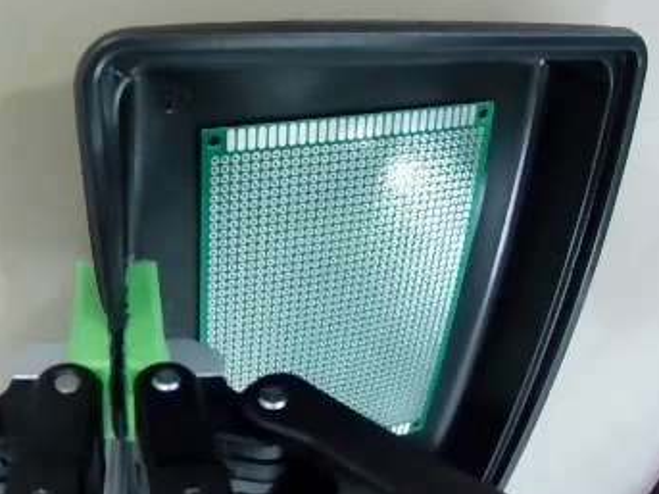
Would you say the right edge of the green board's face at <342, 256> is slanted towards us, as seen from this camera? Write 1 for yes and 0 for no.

0

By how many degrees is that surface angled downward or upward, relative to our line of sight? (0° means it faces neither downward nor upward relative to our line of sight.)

downward by 35°

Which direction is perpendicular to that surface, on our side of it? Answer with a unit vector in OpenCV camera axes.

[0.38, 0.51, -0.77]

